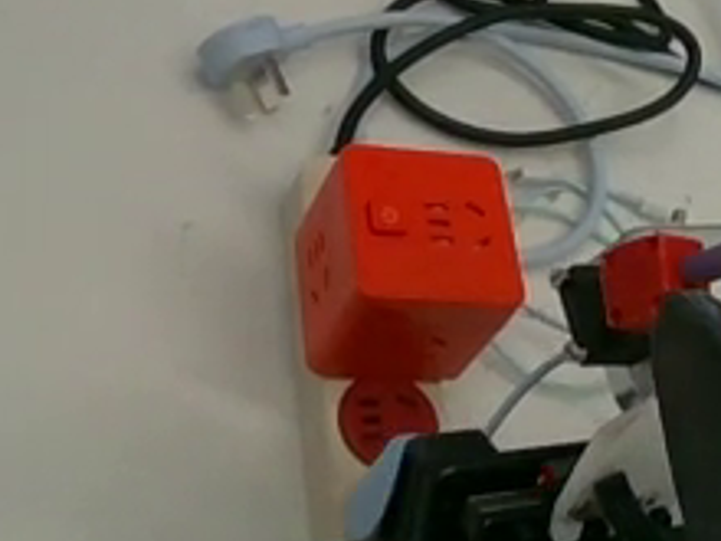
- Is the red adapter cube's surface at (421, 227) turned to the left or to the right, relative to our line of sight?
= Right
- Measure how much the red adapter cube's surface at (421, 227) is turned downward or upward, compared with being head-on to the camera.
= 34° up
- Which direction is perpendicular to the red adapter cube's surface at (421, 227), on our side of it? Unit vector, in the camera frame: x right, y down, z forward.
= [0.28, -0.50, -0.82]
